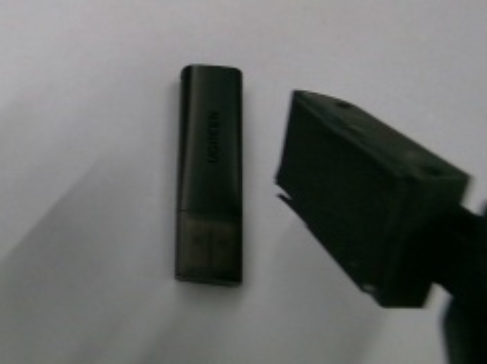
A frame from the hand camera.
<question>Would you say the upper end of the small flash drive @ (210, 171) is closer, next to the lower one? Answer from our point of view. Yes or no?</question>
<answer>No</answer>
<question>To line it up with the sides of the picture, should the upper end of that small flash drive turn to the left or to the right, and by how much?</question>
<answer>Turn it 1 degree to the right</answer>
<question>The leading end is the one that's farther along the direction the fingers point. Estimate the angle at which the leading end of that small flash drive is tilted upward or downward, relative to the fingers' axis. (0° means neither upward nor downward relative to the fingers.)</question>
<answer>45 degrees upward</answer>
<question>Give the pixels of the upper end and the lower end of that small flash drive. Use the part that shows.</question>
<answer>(208, 66) and (211, 282)</answer>
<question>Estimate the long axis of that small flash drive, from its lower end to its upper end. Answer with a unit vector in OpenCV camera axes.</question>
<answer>x=-0.03, y=-0.94, z=0.34</answer>
